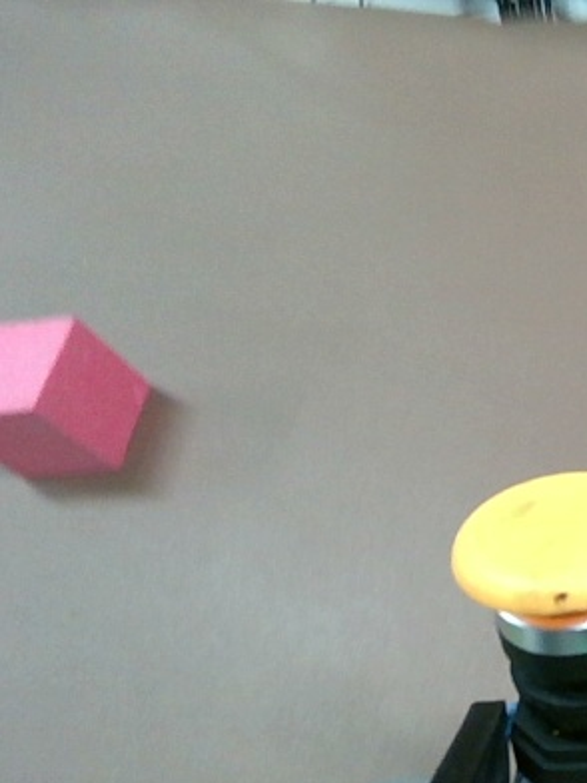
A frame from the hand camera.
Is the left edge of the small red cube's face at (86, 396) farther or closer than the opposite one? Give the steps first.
Normal (right, down, forward): [0.84, -0.12, -0.53]
Result: closer
